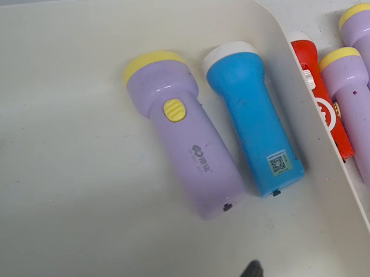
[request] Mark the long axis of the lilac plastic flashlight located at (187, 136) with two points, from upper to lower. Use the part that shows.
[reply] (144, 54) and (227, 210)
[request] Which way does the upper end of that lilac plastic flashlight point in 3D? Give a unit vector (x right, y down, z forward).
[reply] x=-0.42, y=-0.83, z=0.38
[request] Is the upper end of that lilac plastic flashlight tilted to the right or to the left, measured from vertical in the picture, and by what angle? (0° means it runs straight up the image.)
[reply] 28 degrees left
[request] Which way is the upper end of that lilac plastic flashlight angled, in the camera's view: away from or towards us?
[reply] away
